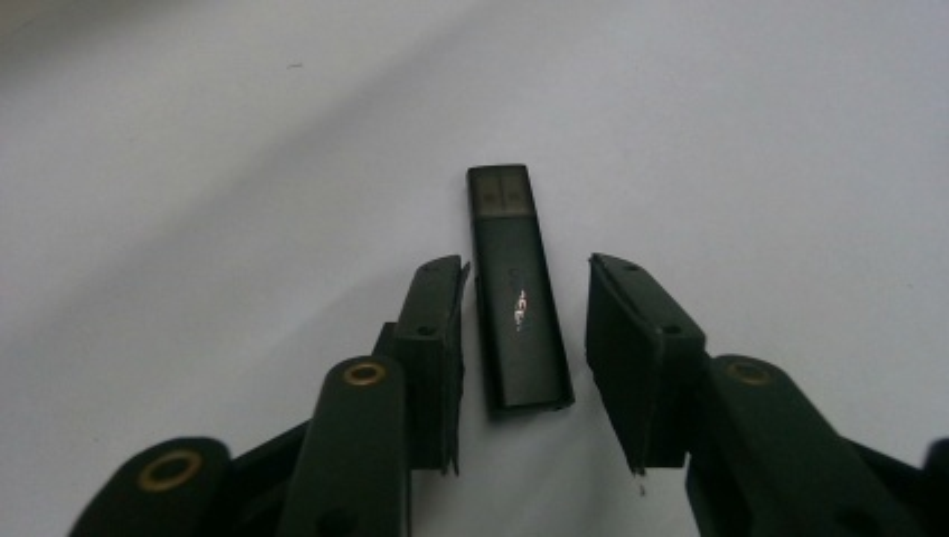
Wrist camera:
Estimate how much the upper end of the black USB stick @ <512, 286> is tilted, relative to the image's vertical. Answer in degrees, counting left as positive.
7
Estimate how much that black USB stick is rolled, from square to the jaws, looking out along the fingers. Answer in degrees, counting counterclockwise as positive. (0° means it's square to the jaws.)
7
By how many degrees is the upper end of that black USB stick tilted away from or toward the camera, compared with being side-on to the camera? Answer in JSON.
{"direction": "away", "degrees": 23}
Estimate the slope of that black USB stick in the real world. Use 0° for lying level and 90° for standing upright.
1 deg.
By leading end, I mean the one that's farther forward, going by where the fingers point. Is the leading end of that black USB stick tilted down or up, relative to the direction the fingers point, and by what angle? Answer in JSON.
{"direction": "up", "degrees": 49}
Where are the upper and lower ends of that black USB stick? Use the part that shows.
<496, 164> and <528, 410>
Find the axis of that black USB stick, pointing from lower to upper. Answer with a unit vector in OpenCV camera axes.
[-0.09, -0.91, 0.40]
